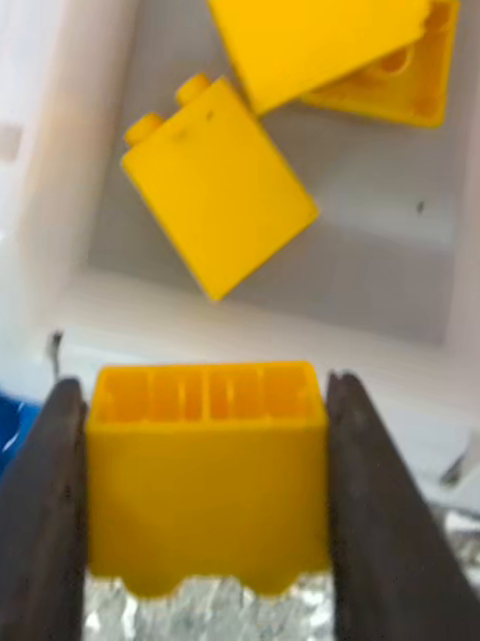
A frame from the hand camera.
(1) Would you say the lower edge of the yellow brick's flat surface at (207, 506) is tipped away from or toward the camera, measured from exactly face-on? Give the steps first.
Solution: Normal (right, down, forward): x=0.01, y=0.48, z=-0.88
Result: Away from the camera.
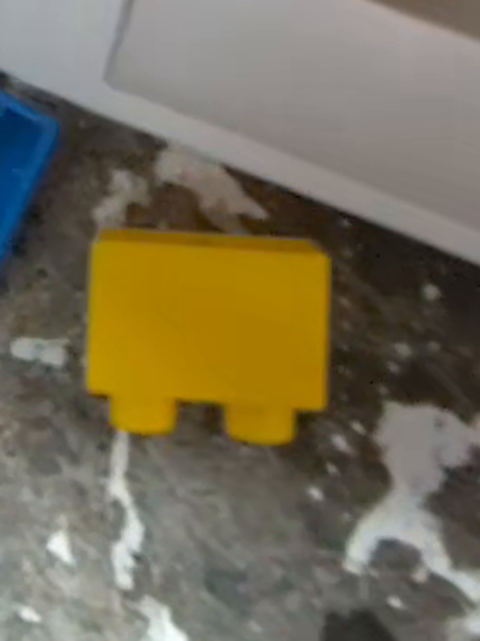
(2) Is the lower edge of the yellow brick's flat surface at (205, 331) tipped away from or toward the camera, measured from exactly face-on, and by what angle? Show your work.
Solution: Normal (right, down, forward): x=0.03, y=0.22, z=-0.97
Result: 13 degrees away from the camera.
